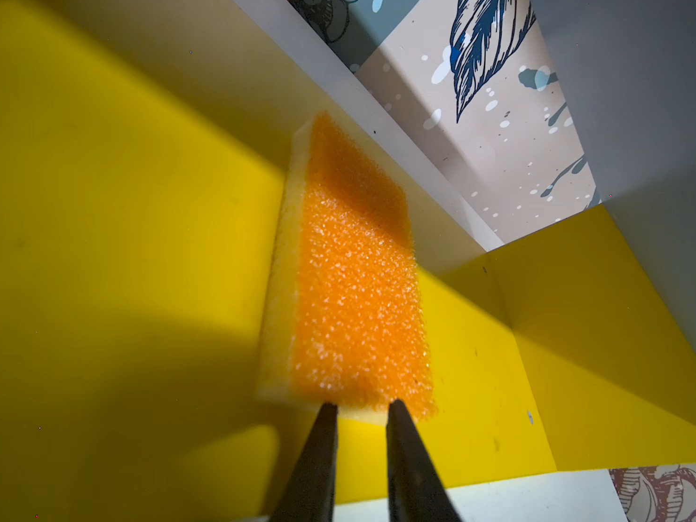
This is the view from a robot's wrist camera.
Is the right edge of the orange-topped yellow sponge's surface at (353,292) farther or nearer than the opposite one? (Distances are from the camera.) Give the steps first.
Normal (right, down, forward): x=0.70, y=-0.34, z=-0.63
Result: Farther.
